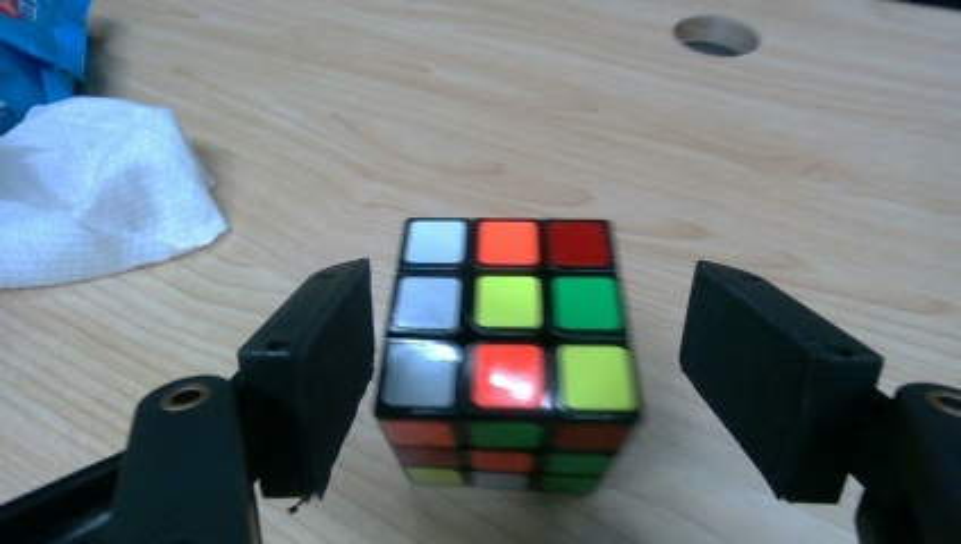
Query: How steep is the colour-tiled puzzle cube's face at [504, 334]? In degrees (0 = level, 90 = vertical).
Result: 2 degrees
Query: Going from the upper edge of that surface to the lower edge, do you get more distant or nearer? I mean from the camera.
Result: nearer
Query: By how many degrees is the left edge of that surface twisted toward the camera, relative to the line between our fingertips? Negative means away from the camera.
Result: -1
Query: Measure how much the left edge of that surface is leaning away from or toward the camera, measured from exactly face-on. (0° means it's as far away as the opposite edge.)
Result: 2 degrees toward
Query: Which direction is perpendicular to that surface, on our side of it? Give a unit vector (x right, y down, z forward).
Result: [-0.01, -0.58, -0.81]
